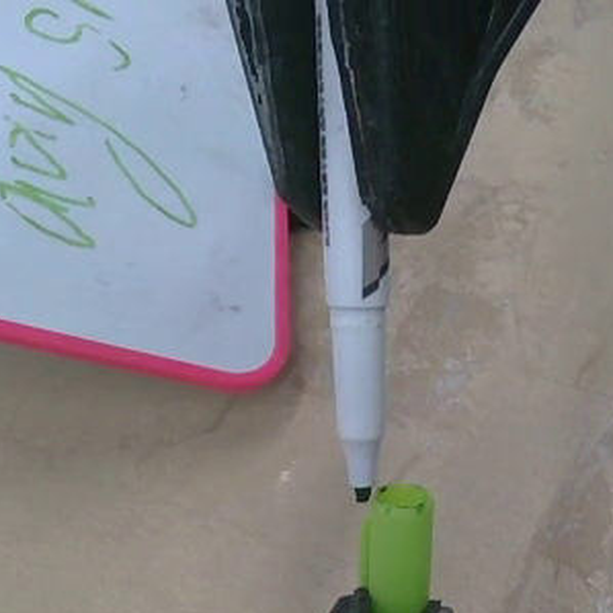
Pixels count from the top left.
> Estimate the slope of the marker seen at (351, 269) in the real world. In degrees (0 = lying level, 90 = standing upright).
50°.
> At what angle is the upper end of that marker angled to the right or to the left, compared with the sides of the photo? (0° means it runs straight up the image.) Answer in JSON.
{"direction": "left", "degrees": 5}
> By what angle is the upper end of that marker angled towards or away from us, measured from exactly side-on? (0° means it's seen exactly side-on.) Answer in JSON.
{"direction": "towards", "degrees": 4}
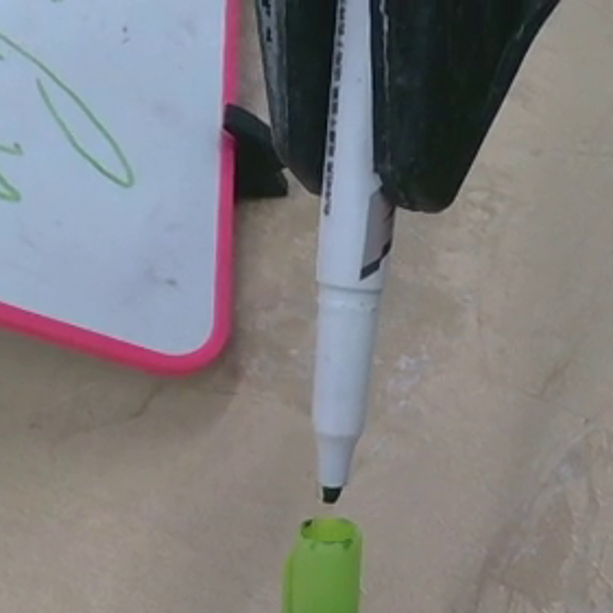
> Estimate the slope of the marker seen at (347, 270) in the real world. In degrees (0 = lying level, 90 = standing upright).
53°.
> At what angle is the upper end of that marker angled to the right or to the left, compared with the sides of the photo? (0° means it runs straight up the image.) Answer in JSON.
{"direction": "right", "degrees": 2}
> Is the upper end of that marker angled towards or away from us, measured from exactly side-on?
Towards.
